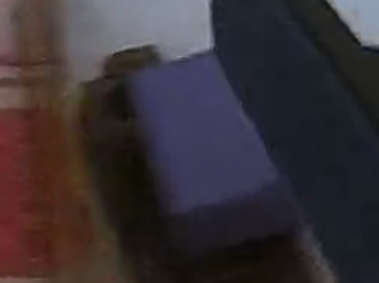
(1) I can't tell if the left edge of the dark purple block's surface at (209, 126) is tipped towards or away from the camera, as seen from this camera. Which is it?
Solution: Towards the camera
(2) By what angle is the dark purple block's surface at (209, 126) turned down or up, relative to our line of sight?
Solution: Up by 40 degrees
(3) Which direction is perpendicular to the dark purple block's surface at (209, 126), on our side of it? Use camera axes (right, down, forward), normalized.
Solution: [0.19, -0.62, -0.77]
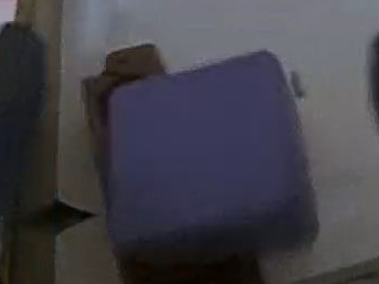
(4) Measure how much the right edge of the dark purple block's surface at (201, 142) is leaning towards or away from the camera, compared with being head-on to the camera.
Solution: Towards the camera by 5 degrees
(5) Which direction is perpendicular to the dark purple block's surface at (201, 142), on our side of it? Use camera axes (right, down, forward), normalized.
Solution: [-0.09, -0.52, -0.85]
